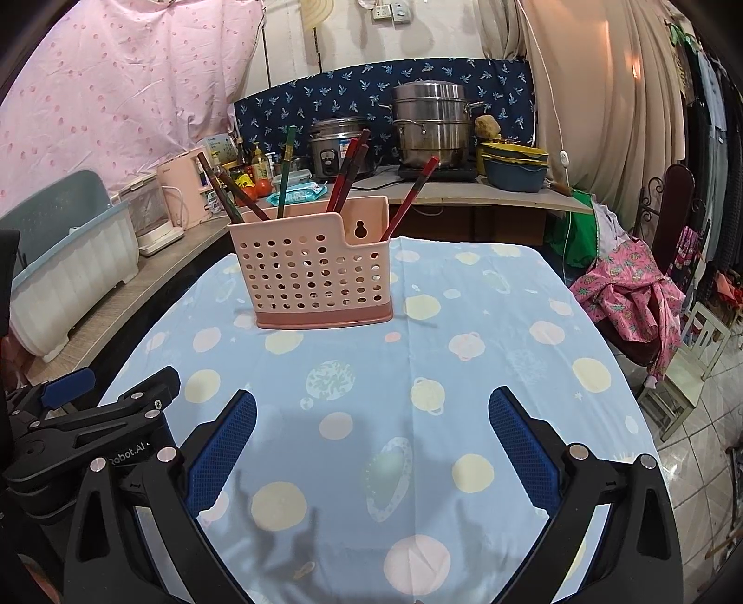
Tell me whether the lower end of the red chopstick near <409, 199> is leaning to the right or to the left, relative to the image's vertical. to the left
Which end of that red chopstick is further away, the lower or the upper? the lower end
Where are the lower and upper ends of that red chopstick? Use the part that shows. <382, 243> and <436, 156>
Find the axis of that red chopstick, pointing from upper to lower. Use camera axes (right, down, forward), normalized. [-0.37, 0.52, 0.77]
